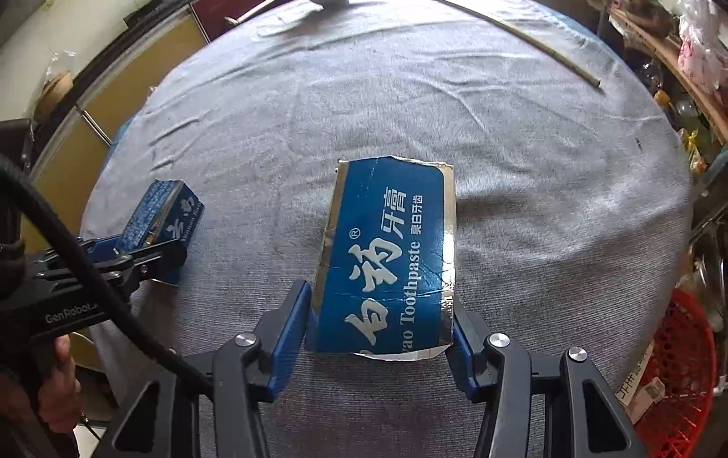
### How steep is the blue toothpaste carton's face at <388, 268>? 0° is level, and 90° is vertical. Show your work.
Normal (right, down, forward): [-0.23, -0.42, -0.88]
Up: [-0.21, -0.46, -0.86]
Result: 3 deg

